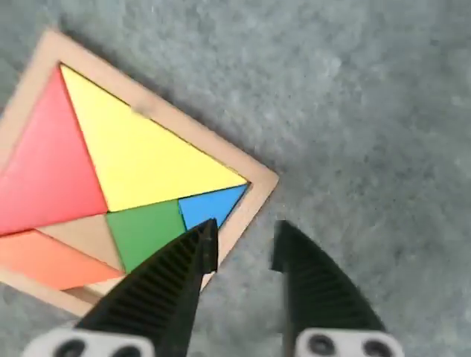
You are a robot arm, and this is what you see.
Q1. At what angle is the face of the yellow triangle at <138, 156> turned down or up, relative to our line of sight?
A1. down by 13 degrees

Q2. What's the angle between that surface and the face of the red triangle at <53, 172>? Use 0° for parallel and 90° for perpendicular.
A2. 2 degrees

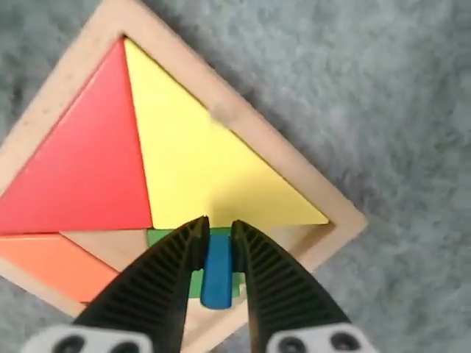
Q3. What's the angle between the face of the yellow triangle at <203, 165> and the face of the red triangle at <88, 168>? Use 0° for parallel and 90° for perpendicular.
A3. 1 degree

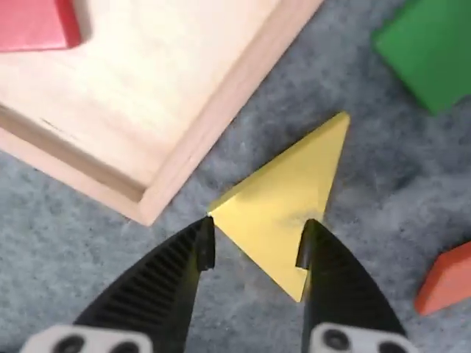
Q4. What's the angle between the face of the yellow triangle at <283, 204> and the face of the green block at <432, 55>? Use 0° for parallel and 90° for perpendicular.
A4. 4 degrees

